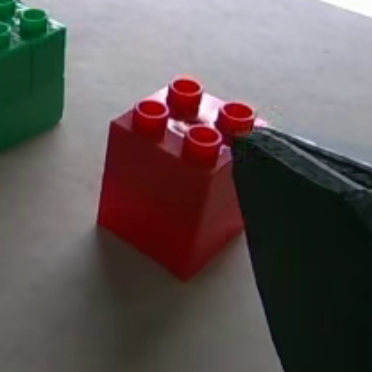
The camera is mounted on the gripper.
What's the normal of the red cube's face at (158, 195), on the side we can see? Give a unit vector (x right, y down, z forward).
(-0.52, 0.41, -0.75)
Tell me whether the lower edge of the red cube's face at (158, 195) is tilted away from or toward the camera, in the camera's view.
away
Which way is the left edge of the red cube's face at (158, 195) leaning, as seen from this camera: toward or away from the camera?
away
